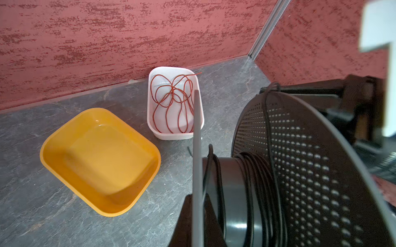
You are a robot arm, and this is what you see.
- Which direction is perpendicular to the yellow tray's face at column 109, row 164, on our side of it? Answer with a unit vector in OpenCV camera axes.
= [0.21, -0.45, -0.87]
